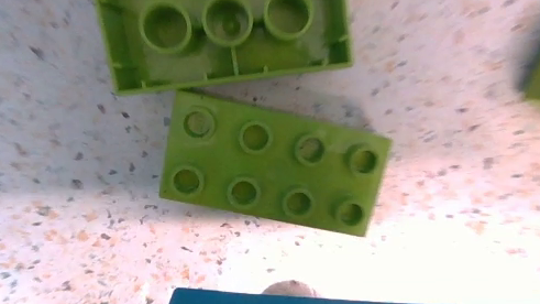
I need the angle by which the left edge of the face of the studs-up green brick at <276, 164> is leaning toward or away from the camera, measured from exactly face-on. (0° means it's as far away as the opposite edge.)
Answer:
2° toward
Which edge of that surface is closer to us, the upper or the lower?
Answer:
upper
